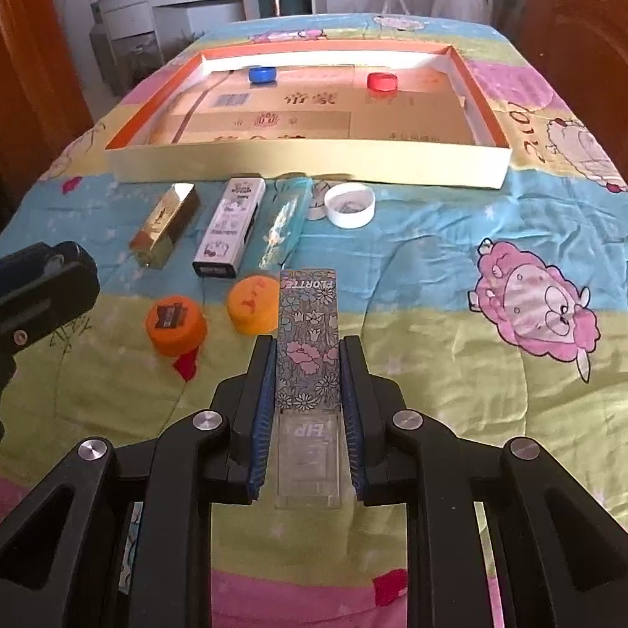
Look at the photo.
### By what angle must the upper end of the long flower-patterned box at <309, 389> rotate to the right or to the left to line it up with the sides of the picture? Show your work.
Ends: upper <310, 269>; lower <308, 508>
Result: 0°

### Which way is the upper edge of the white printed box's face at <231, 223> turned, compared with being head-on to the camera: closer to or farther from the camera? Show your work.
Normal (right, down, forward): (-0.08, -0.54, -0.84)
Result: farther from the camera

